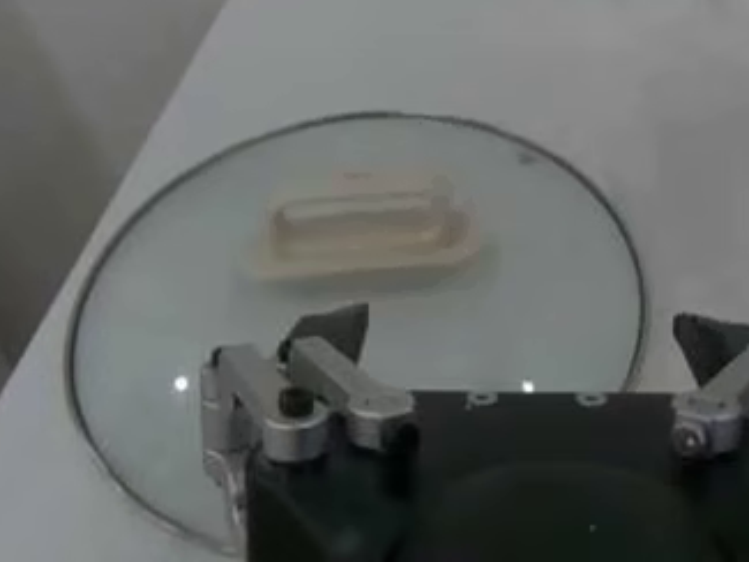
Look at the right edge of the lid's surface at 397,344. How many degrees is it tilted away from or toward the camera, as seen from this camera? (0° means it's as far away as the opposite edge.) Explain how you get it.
Normal (right, down, forward): [-0.09, -0.64, -0.77]
Result: toward by 5°

